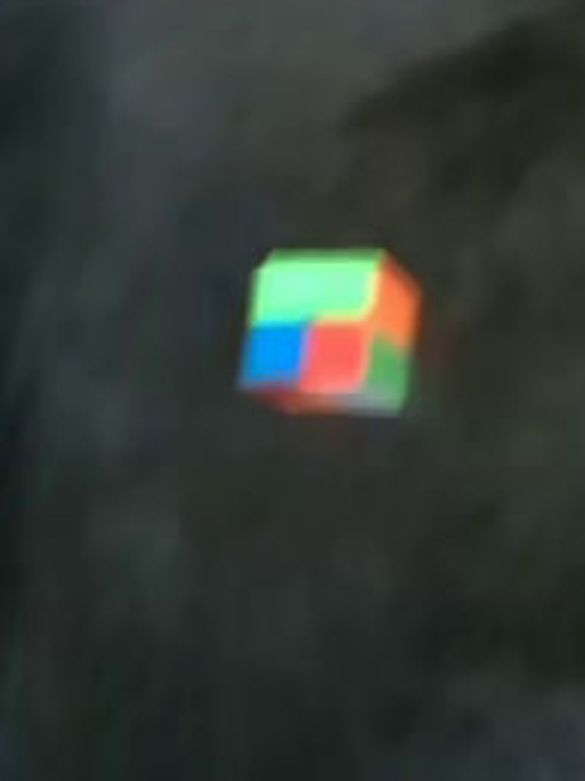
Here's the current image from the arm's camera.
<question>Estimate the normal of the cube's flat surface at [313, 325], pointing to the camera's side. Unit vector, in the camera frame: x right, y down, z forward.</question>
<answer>[-0.38, -0.22, -0.90]</answer>
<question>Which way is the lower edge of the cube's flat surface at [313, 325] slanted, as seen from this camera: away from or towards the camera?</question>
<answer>towards the camera</answer>
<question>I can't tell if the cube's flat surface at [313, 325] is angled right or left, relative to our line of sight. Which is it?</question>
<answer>left</answer>
